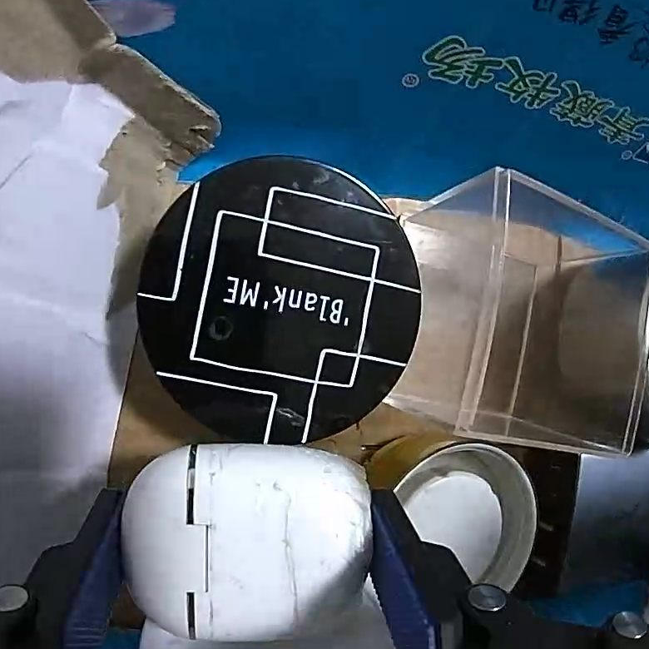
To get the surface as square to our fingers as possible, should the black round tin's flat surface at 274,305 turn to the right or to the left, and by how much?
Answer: turn it left by 8 deg
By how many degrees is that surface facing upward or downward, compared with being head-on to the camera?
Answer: down by 2 deg
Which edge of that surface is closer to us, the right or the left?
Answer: left
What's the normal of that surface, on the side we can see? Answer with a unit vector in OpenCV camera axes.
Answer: x=0.31, y=0.06, z=-0.95
